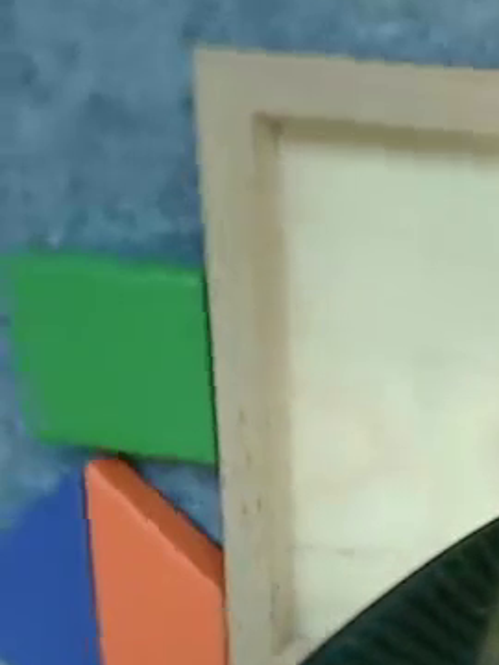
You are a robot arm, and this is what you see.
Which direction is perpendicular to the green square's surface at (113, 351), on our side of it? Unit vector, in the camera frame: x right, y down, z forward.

[-0.43, 0.27, -0.86]

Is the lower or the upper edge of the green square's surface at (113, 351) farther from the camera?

lower

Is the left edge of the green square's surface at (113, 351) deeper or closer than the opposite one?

deeper

